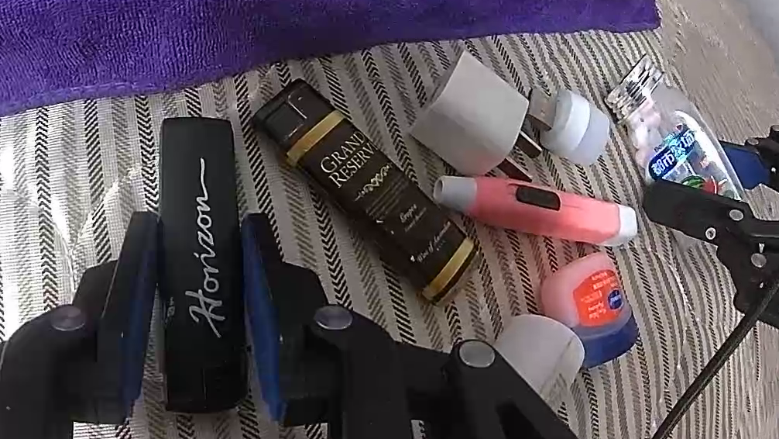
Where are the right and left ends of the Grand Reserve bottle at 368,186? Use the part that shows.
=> 461,280 and 272,95
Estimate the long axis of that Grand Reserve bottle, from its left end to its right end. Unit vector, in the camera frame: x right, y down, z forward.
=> (0.71, 0.70, 0.09)
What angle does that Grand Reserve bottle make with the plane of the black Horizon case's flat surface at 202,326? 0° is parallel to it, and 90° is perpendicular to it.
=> 3°
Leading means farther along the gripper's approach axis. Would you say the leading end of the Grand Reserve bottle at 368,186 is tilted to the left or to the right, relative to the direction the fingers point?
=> left
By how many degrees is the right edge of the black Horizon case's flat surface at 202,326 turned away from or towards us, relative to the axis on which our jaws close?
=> 1° away
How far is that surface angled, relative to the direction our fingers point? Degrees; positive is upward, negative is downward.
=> 42
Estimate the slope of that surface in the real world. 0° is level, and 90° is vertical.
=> 2°
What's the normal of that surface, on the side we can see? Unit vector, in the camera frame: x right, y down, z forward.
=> (0.40, -0.23, -0.88)
